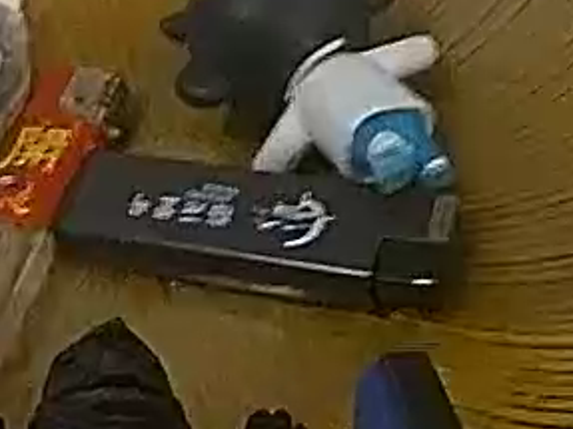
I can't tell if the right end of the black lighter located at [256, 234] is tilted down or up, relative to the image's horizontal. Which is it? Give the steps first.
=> Ends: right [456, 269]; left [56, 196]
Result: Down
